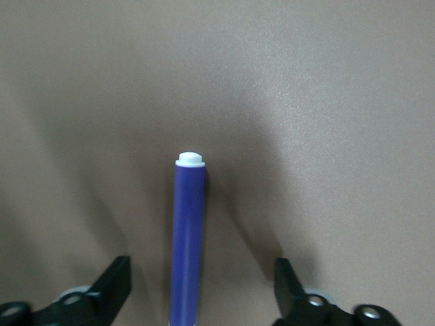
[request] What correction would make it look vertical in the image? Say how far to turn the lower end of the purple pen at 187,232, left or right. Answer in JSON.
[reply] {"turn": "right", "degrees": 3}
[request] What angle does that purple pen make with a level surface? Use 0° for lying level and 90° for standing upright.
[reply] 0 deg.
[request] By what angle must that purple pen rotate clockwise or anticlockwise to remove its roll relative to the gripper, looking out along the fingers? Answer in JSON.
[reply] {"turn": "anticlockwise", "degrees": 5}
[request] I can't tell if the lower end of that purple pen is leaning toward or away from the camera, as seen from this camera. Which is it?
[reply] Away.
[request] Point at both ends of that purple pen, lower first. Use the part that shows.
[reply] 182,325 and 192,152
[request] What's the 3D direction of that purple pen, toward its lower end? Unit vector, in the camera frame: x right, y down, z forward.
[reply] x=-0.07, y=0.99, z=0.14
